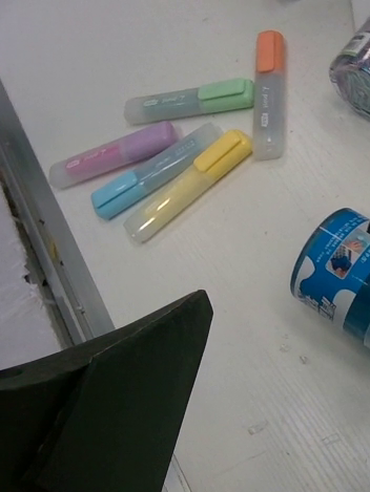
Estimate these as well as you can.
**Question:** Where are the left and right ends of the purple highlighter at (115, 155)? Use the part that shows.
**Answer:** (49, 180) and (176, 131)

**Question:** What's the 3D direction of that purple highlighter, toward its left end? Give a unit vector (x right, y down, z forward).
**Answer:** x=-0.83, y=0.29, z=0.47

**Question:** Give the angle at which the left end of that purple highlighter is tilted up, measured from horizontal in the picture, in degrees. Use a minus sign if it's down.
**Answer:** -21

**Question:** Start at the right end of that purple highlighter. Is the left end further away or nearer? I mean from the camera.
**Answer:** Further away.

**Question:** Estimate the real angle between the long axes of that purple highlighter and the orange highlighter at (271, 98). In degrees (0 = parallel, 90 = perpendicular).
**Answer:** 78°.

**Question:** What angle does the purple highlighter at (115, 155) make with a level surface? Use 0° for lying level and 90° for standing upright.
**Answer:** 3°.

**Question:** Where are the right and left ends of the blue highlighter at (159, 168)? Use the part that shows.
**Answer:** (219, 128) and (95, 211)

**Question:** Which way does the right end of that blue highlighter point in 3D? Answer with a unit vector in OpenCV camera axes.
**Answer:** x=0.79, y=-0.56, z=-0.25

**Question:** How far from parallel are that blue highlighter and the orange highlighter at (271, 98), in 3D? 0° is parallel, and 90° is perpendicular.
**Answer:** 58°.

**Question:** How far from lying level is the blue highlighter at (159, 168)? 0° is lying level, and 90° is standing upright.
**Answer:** 1°.

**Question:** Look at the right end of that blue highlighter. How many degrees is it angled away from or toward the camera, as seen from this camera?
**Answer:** 12° toward.

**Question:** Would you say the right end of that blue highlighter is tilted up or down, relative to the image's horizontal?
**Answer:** Up.

